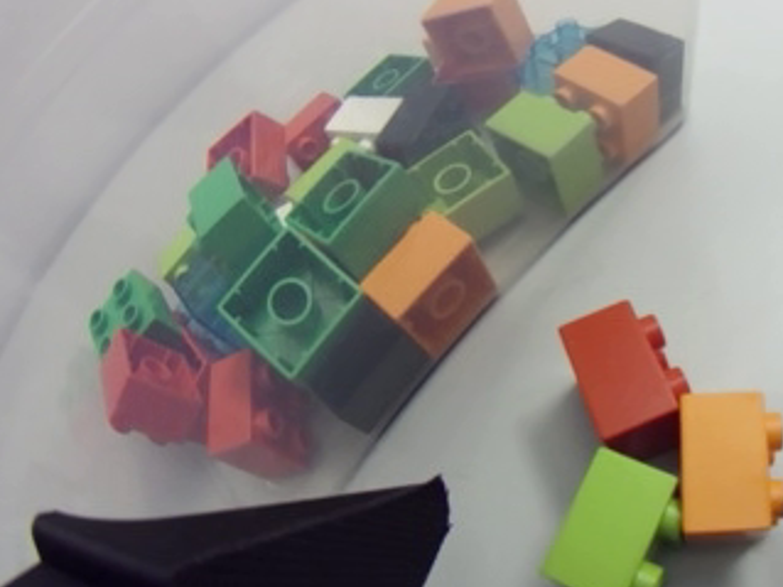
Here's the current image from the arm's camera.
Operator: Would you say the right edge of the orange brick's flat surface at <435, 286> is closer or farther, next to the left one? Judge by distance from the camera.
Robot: farther
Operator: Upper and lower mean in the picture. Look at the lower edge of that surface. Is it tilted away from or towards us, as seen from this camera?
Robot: away from us
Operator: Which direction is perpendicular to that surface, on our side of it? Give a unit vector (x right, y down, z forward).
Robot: x=0.59, y=0.52, z=-0.61
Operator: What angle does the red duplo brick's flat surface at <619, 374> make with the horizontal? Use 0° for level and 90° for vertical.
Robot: 1°
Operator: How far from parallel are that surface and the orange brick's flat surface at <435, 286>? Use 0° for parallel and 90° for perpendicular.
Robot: 86°
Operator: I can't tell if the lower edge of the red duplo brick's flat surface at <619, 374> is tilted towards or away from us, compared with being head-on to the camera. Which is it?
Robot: towards us
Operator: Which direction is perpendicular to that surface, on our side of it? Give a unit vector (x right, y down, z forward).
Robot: x=-0.46, y=-0.49, z=-0.74
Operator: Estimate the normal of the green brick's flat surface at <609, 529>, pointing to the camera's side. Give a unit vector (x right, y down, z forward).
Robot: x=-0.46, y=-0.49, z=-0.74
